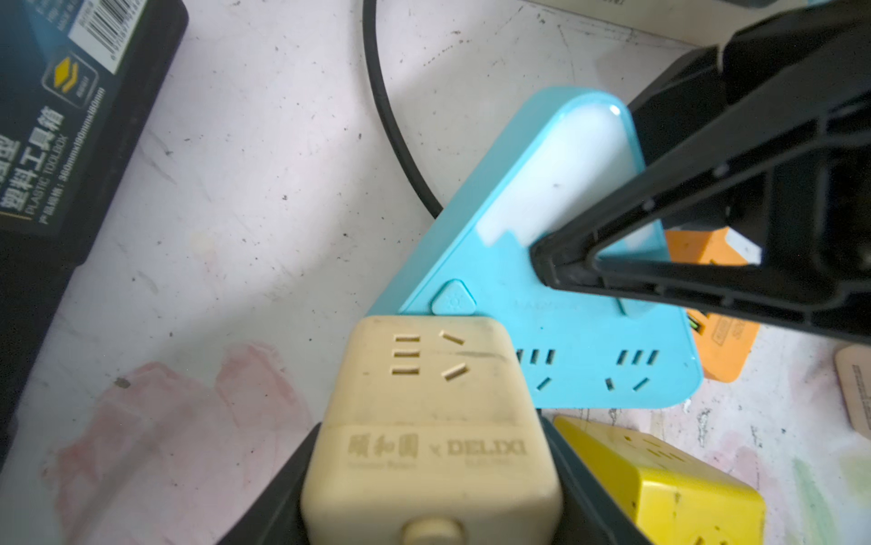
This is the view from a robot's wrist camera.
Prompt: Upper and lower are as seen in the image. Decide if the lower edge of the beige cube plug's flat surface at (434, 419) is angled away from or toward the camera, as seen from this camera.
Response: toward

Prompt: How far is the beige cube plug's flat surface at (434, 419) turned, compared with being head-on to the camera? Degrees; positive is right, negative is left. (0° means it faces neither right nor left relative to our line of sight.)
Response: 2

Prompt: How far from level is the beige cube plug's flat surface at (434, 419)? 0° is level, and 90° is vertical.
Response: 56 degrees

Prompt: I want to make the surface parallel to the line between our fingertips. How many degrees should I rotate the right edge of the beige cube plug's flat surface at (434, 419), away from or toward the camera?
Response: turn it toward the camera by 1 degree

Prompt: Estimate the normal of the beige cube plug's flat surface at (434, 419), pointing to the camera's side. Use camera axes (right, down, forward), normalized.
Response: [0.03, -0.87, -0.50]

